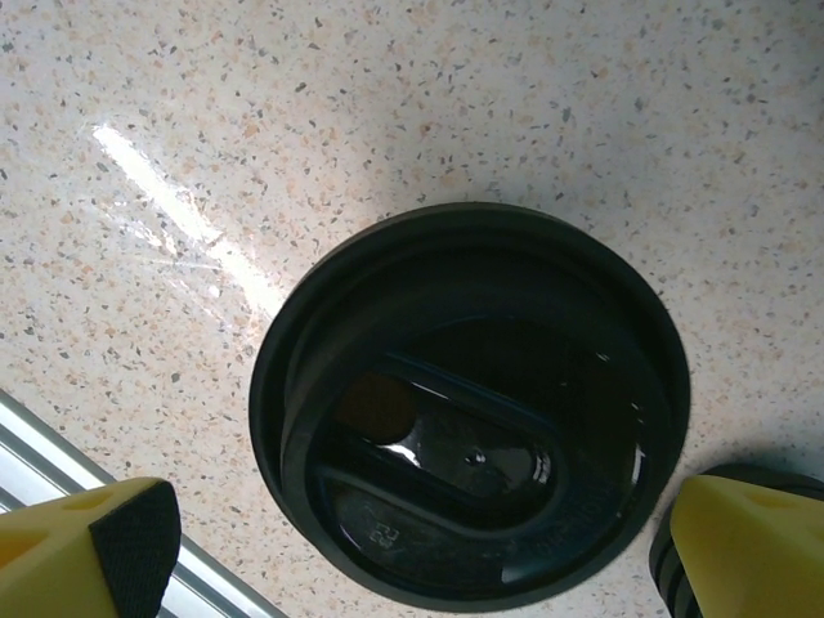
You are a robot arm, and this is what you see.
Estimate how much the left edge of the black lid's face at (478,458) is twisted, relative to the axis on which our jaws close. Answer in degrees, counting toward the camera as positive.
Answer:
-1
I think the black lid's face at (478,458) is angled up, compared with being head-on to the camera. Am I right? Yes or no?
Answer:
no
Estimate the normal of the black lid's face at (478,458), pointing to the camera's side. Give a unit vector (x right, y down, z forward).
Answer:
(-0.04, 0.31, -0.95)
